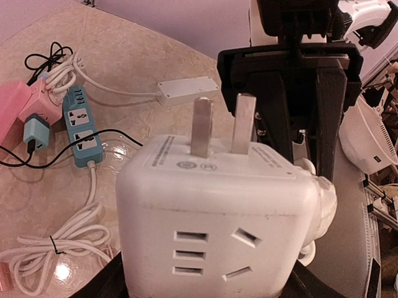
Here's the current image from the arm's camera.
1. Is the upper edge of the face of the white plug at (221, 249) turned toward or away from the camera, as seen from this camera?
Toward.
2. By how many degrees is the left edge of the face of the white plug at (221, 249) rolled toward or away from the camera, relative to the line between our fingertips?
1° toward.
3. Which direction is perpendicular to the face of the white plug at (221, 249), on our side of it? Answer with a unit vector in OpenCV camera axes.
x=0.02, y=0.22, z=-0.98
